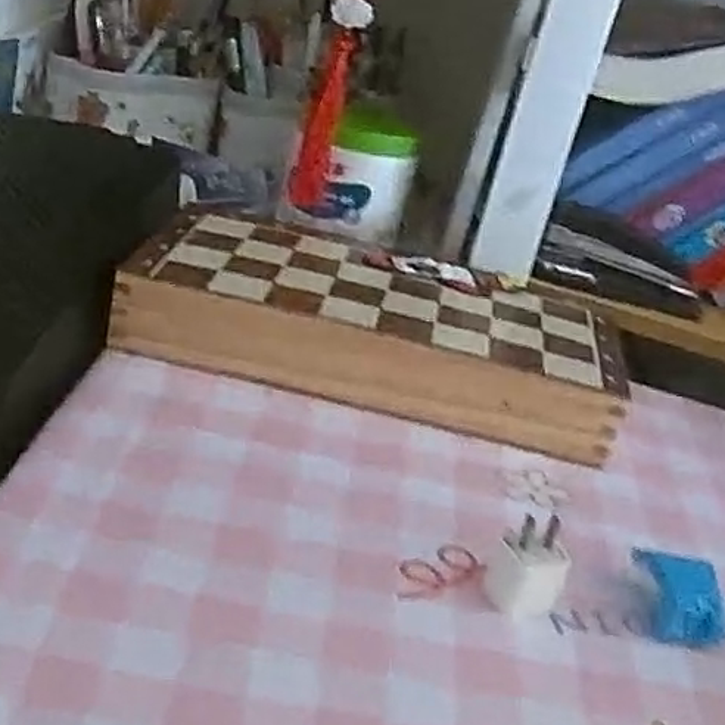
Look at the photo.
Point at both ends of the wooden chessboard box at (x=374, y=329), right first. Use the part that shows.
(x=628, y=401) and (x=119, y=266)
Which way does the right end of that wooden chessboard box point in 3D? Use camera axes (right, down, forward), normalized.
(0.96, 0.26, -0.06)
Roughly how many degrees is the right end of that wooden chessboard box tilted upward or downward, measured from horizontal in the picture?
Down by 15°
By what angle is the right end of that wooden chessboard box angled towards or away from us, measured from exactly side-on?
Towards by 4°
